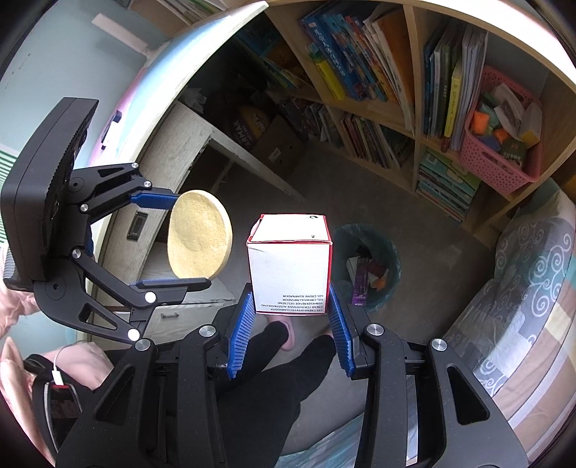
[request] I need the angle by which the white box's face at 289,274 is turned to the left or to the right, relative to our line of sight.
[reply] 4° left
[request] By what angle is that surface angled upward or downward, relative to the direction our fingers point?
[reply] 7° down
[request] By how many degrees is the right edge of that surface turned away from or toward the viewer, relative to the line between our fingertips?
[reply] 4° toward
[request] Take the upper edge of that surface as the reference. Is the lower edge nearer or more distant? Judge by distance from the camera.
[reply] more distant
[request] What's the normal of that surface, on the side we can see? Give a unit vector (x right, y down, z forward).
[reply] [-0.07, 0.37, -0.92]
